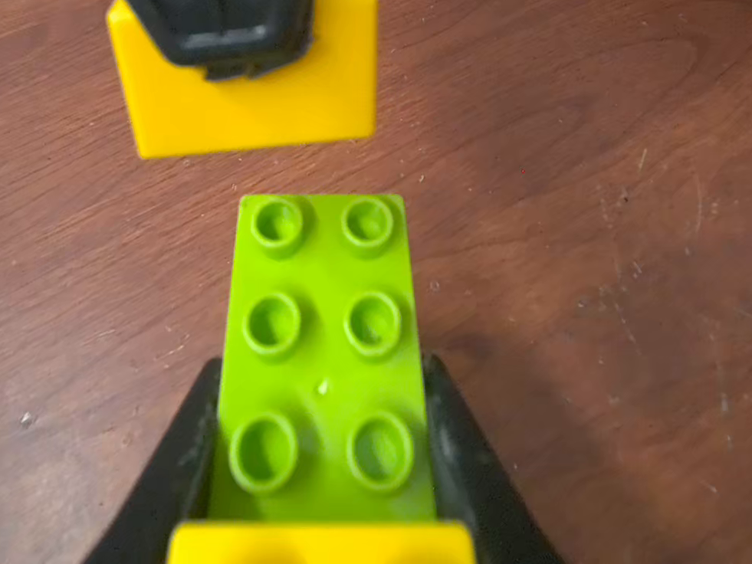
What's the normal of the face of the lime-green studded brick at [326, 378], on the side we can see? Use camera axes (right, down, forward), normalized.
x=0.07, y=-0.32, z=-0.95
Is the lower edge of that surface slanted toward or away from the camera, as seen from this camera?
Toward
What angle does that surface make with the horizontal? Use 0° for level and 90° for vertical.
5°
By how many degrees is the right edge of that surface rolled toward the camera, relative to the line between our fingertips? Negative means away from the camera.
1
